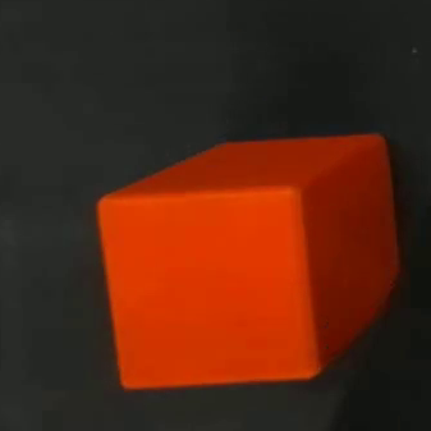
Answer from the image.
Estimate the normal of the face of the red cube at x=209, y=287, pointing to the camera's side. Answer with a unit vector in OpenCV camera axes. [-0.48, 0.32, -0.82]
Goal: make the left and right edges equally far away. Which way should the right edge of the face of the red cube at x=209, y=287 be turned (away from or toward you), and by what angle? turn it away from me by 31°
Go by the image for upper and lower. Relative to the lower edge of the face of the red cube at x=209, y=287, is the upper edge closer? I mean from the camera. yes
